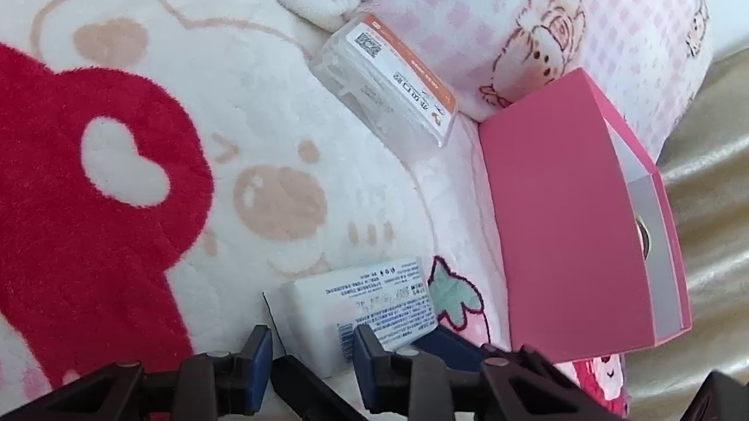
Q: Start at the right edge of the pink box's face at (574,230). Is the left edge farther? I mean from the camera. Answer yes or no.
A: yes
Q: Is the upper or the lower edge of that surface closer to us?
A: the lower edge
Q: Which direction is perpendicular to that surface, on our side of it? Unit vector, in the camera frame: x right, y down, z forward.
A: [-0.78, -0.18, -0.60]
